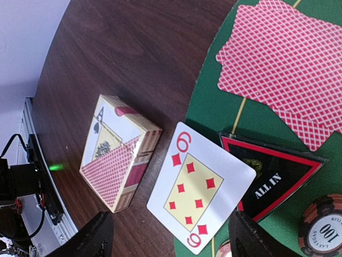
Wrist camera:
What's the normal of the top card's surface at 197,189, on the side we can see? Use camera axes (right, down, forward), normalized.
x=-0.63, y=0.08, z=-0.77
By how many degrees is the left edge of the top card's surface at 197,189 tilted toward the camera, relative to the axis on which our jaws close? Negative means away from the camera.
-40
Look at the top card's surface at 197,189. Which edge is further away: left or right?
the left edge
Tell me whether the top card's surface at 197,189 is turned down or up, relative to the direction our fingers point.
up
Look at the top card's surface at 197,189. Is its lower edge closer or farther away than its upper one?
farther away
